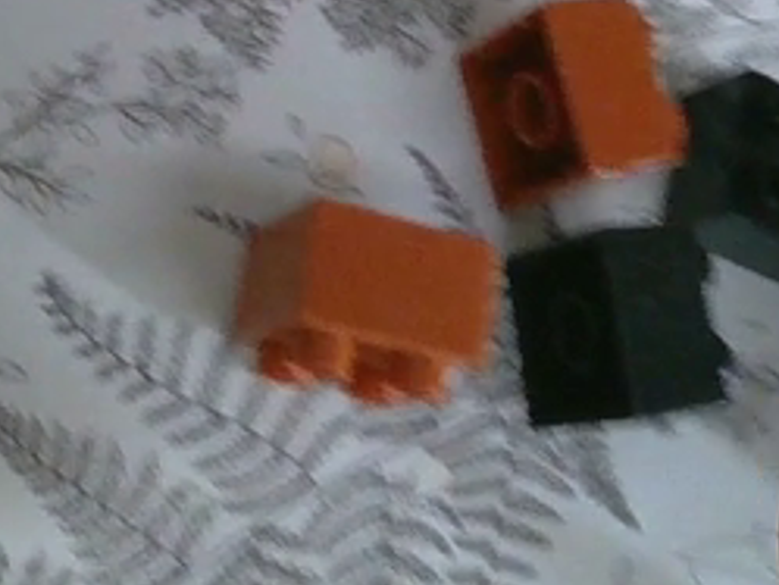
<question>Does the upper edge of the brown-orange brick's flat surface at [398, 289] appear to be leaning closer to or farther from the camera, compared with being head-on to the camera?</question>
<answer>farther</answer>
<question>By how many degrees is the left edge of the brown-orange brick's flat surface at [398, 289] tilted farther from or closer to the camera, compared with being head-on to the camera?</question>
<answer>25 degrees closer</answer>
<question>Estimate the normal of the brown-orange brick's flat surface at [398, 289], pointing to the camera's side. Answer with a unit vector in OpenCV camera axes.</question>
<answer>(0.41, -0.13, -0.90)</answer>
